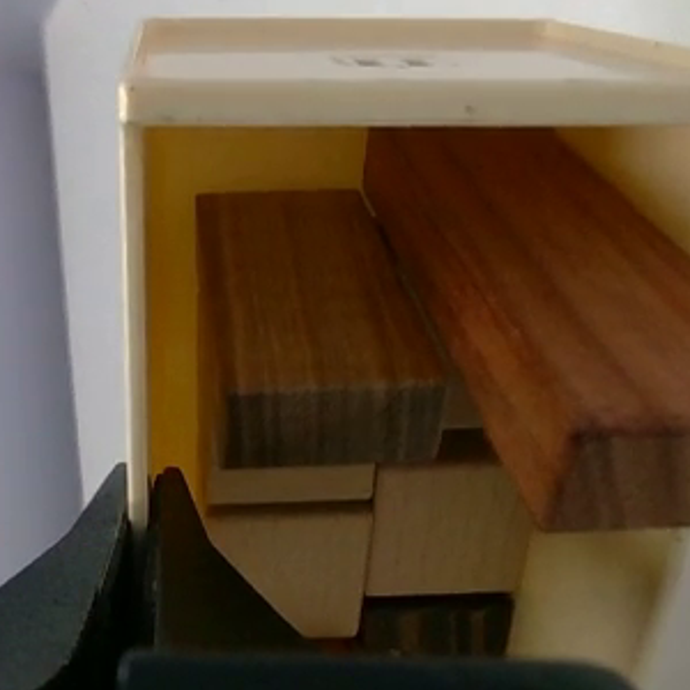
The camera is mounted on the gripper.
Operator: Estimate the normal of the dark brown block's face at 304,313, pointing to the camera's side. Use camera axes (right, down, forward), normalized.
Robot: [0.08, -0.84, -0.54]
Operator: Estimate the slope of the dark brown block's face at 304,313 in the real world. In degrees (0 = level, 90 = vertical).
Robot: 74 degrees
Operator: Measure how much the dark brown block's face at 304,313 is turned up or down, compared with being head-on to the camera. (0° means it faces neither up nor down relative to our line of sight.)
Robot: up by 59 degrees
